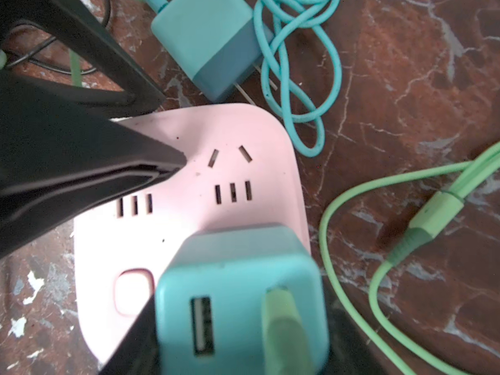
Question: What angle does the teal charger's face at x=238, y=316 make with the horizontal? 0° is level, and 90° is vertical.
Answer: 7°.

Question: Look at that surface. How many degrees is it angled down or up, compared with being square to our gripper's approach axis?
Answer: Up by 37°.

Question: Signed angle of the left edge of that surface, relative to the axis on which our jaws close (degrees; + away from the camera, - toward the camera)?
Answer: 4

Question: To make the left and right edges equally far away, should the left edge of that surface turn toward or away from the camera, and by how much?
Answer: Turn it toward the camera by 4°.

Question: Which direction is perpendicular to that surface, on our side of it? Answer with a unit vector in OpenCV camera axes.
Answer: (-0.02, 0.03, -1.00)

